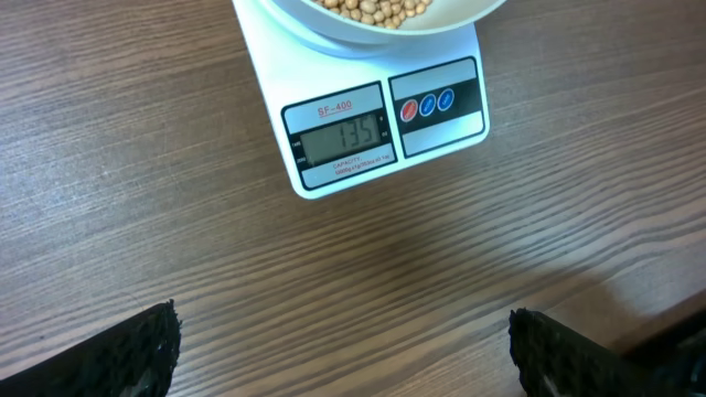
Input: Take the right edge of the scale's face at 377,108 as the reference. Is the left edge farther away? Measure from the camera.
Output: no
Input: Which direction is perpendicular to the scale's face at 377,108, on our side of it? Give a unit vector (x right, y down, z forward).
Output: (0.29, 0.21, -0.93)
